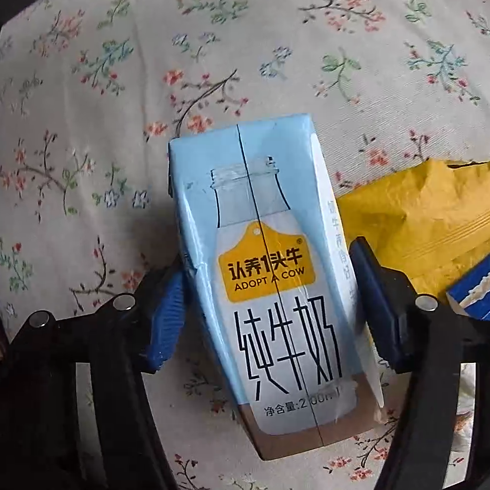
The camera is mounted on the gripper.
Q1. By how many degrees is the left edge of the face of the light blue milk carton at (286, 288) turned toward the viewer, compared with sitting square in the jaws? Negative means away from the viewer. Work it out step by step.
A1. Normal (right, down, forward): x=-0.03, y=-0.07, z=-1.00
Line between the fingertips: x=0.99, y=0.02, z=-0.10
Result: 4

